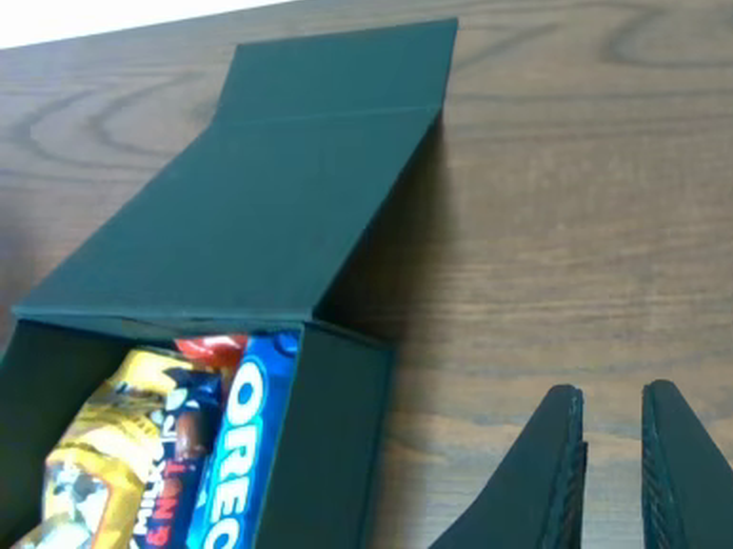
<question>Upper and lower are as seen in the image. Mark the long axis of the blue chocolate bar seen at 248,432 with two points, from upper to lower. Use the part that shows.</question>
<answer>275,329 and 217,548</answer>
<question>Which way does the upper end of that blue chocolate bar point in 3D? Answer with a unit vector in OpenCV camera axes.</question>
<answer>[0.17, -0.93, 0.32]</answer>
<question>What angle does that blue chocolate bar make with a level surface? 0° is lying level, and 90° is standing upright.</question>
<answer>5°</answer>
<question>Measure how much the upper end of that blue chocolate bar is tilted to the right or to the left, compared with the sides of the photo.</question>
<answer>15° right</answer>
